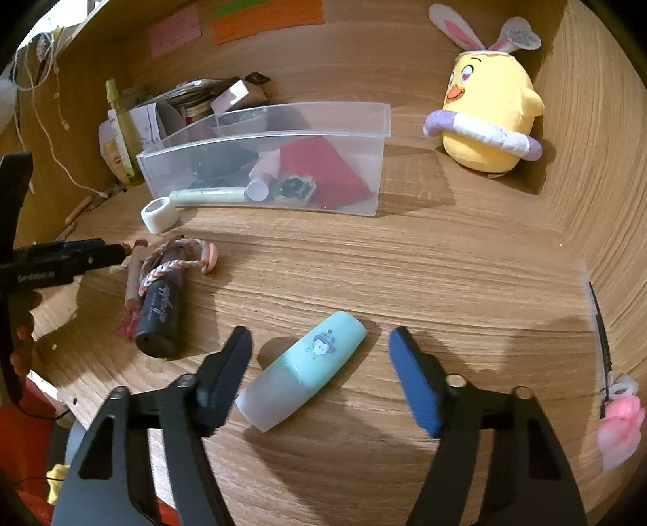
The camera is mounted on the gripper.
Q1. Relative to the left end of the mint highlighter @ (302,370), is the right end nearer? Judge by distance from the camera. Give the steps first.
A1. Ends: right (355,317); left (246,420)
Axis, left to right (right, down, forward): [0.68, -0.53, 0.51]
Result: No.

